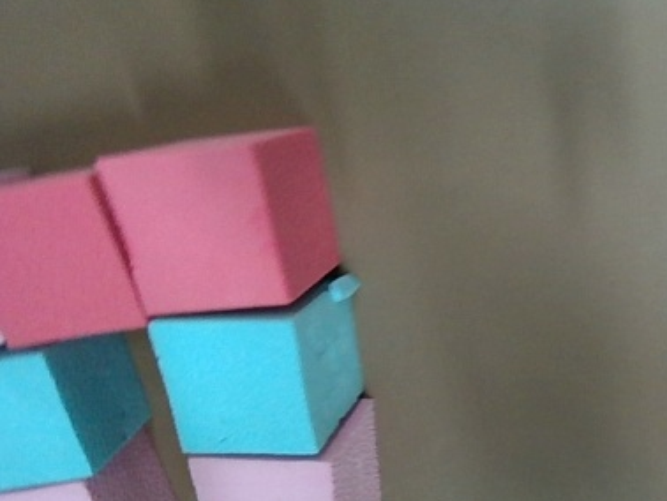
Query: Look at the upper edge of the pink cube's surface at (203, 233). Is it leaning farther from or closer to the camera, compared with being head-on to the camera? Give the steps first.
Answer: Normal (right, down, forward): (-0.35, 0.25, -0.90)
Result: closer
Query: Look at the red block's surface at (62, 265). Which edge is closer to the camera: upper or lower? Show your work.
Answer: Normal (right, down, forward): (-0.31, 0.26, -0.91)
Result: upper
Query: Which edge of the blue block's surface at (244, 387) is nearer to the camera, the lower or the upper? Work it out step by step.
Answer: Normal (right, down, forward): (-0.36, 0.25, -0.90)
Result: upper
